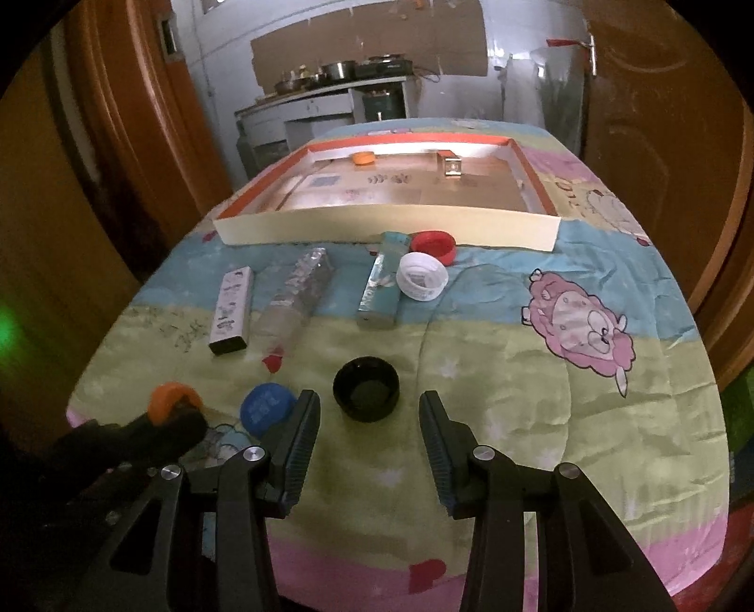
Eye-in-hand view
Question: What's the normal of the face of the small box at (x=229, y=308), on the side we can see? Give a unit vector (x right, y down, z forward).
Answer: (-0.10, -0.70, -0.71)

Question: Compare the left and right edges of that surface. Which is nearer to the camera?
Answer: right

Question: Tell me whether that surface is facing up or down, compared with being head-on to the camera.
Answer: up

